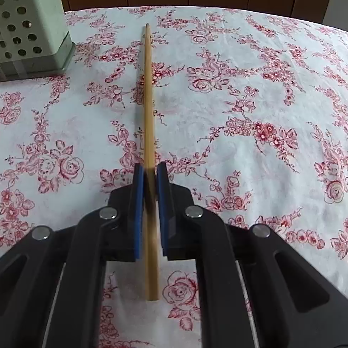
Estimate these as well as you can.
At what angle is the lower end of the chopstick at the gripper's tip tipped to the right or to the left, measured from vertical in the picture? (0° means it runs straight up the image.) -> to the right by 1°
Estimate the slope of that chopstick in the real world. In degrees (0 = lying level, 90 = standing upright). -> 1°
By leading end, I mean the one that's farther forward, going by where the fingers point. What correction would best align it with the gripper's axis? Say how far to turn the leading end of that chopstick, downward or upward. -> turn it downward by 36°
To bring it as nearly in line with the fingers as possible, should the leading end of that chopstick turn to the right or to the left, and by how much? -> turn it to the right by 1°
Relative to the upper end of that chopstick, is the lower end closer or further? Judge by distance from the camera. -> closer
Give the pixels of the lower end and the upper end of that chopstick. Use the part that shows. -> column 152, row 300 and column 147, row 23
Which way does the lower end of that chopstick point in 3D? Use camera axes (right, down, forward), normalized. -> [0.07, 0.91, -0.41]
